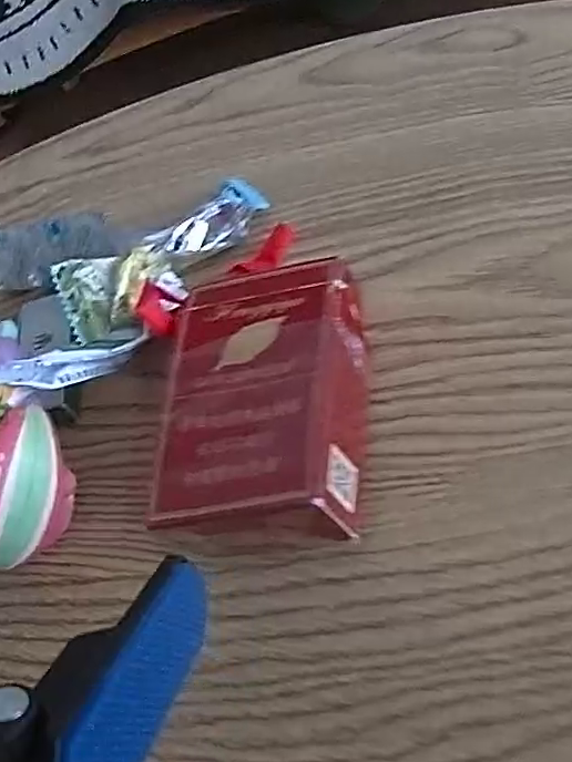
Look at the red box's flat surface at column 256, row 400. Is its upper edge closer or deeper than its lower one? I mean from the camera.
deeper
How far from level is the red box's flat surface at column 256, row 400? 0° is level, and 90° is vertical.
1°
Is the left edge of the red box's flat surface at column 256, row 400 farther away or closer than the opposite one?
farther away
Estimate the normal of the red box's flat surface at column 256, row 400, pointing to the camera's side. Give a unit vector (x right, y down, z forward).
x=-0.37, y=-0.56, z=-0.74
